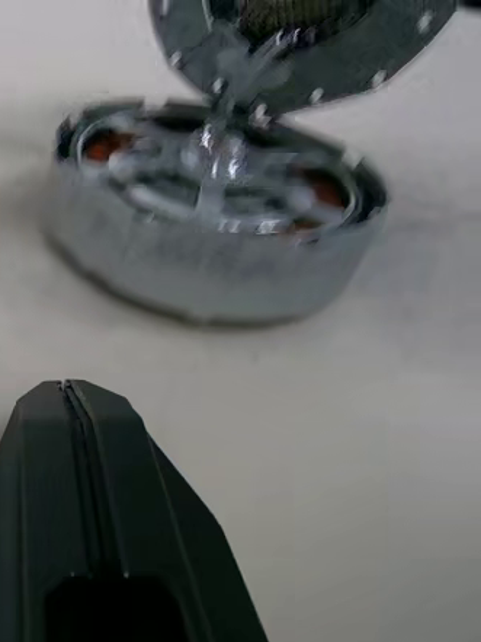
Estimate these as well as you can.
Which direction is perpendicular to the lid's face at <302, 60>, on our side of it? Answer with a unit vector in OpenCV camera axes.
x=-0.12, y=0.68, z=-0.73
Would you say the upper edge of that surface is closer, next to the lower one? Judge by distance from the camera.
Yes
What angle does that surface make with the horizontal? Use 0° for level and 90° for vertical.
82°
